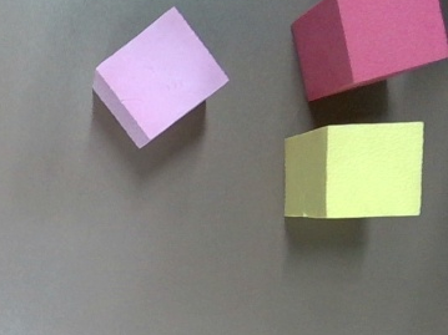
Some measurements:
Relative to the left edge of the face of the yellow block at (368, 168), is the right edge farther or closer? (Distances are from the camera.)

Farther

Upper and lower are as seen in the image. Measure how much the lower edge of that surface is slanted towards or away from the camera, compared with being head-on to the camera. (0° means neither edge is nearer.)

3 degrees towards

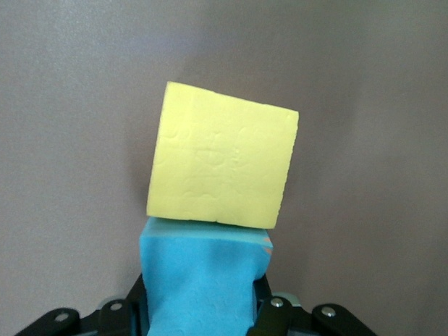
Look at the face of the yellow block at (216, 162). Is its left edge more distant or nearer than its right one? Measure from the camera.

Nearer

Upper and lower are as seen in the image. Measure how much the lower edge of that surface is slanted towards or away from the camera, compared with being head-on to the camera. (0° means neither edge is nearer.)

8 degrees away

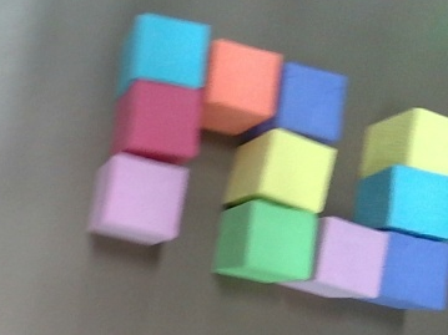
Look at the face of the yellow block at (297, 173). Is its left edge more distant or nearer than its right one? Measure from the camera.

Nearer

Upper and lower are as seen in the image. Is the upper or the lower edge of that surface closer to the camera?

Lower

